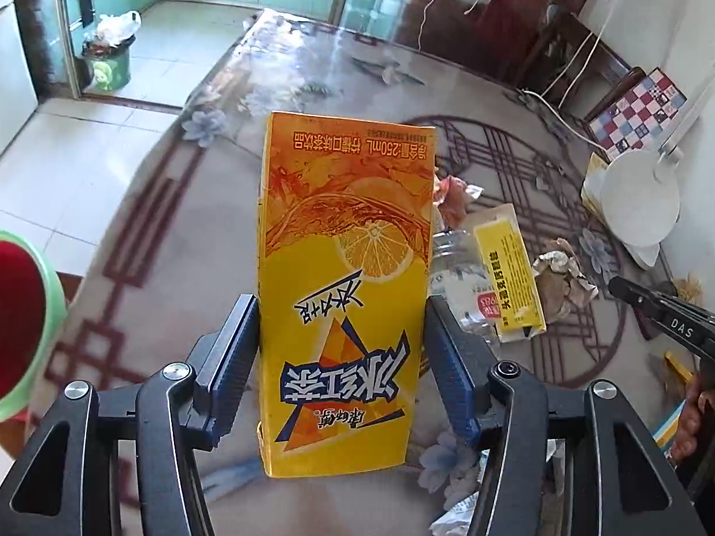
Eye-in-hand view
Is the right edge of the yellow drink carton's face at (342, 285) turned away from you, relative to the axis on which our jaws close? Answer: yes
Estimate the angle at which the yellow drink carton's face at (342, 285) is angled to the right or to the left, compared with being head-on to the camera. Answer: 12° right
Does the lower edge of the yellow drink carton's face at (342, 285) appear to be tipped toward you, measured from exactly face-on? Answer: no
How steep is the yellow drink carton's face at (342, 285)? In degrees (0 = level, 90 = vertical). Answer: 37°
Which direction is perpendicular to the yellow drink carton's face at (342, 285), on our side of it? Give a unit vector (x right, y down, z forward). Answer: (0.24, 0.16, -0.96)
